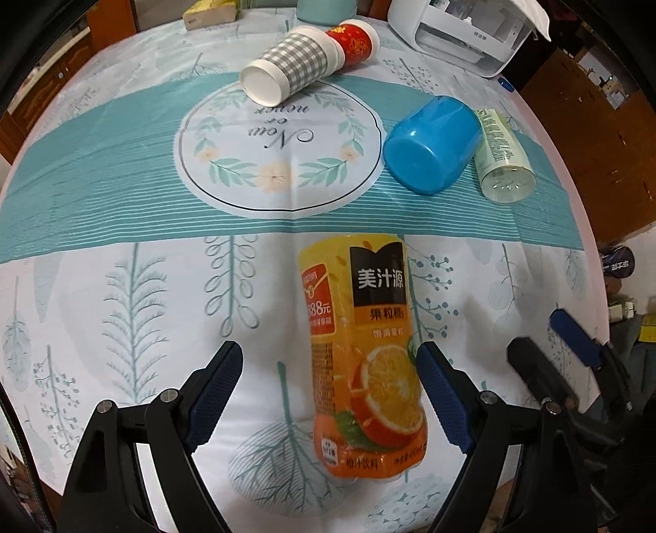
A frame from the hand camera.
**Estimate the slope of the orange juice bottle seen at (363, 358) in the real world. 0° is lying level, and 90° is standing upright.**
1°

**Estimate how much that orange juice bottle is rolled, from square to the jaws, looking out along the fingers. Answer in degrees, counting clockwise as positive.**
-6

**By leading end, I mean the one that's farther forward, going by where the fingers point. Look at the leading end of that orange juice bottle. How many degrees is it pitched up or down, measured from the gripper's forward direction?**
up by 61°

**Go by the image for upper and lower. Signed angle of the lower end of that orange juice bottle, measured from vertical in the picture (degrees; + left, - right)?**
-5

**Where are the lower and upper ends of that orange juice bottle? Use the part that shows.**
(371, 479) and (349, 234)

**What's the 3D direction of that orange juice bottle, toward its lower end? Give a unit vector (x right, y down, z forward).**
x=0.09, y=0.95, z=-0.28

